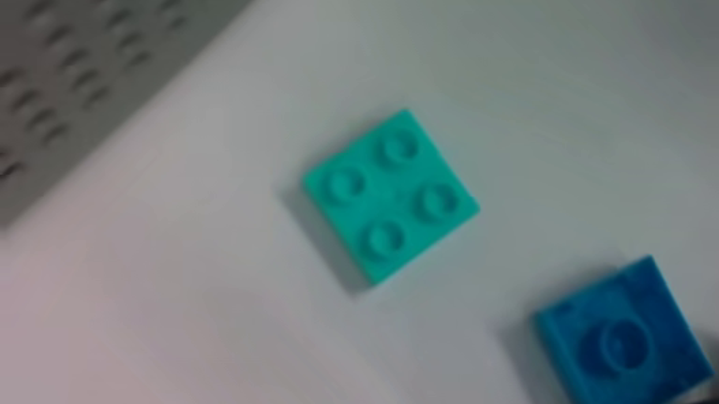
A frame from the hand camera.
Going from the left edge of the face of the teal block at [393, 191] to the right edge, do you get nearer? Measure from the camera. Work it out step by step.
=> Normal (right, down, forward): [0.11, -0.11, -0.99]
Result: No.
